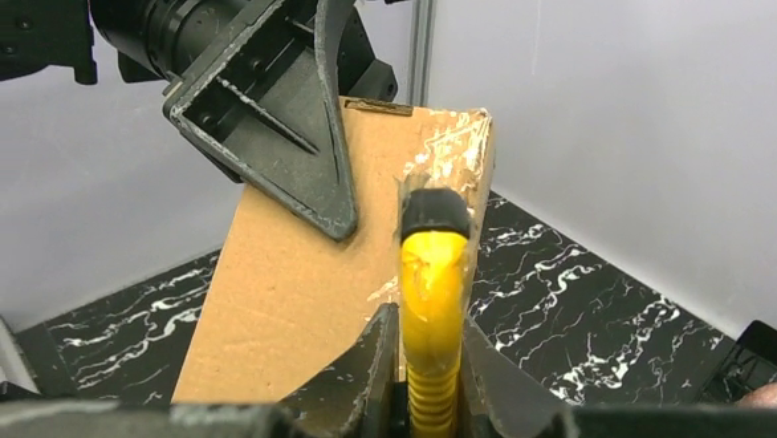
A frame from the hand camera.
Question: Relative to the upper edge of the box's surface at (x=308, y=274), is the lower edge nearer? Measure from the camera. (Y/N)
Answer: Y

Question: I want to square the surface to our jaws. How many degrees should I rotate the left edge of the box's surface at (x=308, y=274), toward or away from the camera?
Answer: Turn it toward the camera by 9 degrees.

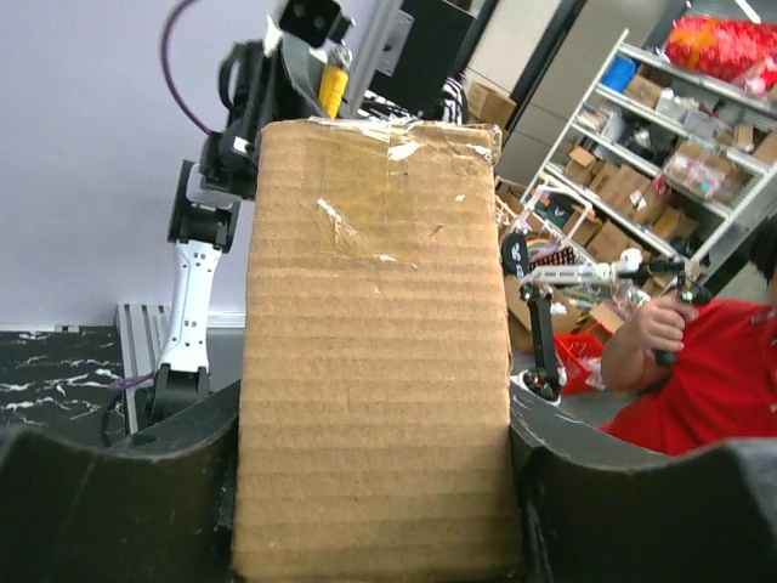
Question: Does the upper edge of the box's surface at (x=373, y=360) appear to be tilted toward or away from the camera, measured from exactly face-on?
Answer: Away.

